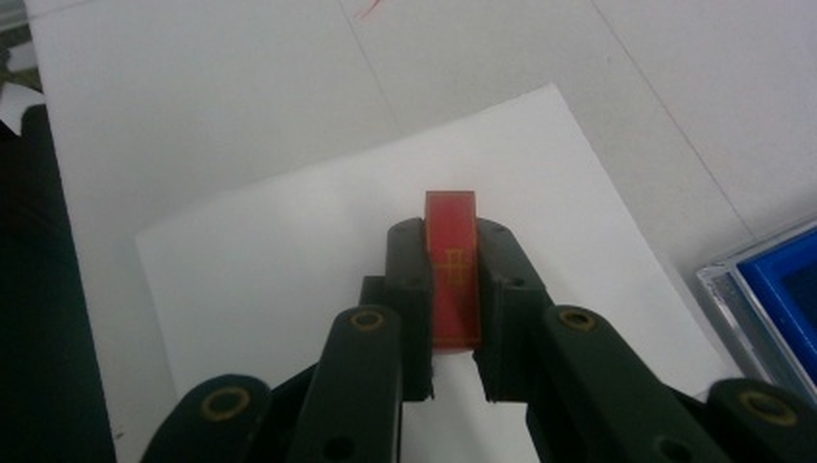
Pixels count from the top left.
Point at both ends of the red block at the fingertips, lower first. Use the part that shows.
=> (458,348) and (449,190)
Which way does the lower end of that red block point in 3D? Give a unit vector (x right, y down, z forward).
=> (0.02, 0.94, -0.33)
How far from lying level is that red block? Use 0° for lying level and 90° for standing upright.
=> 2 deg.
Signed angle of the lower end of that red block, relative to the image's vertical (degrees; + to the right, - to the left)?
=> 3
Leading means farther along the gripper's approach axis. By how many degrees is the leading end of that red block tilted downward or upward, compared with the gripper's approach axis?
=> 53 deg upward.
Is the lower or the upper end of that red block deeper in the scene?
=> The upper end.
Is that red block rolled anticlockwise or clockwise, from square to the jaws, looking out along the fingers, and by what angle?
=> 1 deg anticlockwise.
